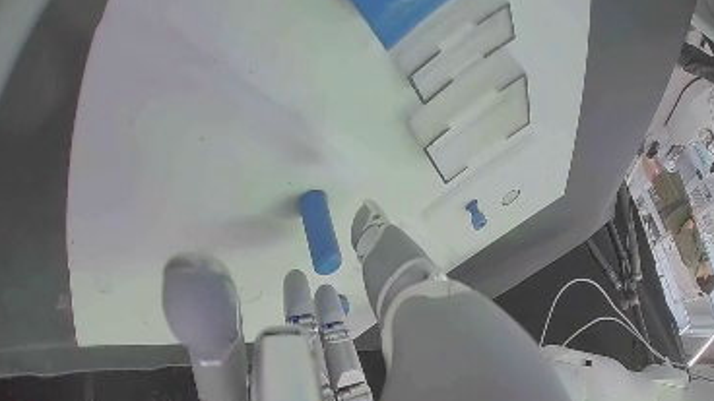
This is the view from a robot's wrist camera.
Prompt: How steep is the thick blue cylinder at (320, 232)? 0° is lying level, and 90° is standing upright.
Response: 86 degrees

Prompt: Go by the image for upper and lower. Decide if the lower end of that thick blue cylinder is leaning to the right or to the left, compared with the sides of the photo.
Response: Right

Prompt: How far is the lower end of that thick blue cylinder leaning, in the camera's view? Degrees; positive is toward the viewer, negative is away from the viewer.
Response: 37

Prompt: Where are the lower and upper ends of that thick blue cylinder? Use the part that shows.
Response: (331, 273) and (309, 190)

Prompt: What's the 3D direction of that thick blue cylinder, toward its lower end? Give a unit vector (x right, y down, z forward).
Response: x=0.31, y=0.71, z=-0.63

